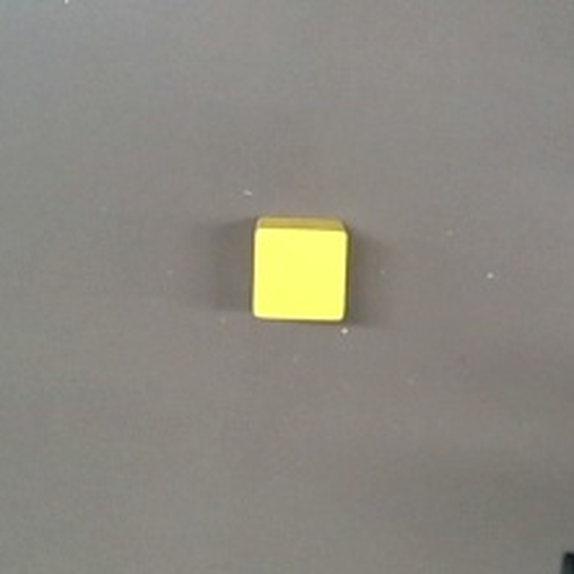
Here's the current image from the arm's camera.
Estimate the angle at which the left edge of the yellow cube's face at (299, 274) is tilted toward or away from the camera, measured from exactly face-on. 0°
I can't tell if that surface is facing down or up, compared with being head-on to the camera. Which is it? Down
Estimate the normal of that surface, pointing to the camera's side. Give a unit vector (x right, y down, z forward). x=-0.02, y=0.19, z=-0.98
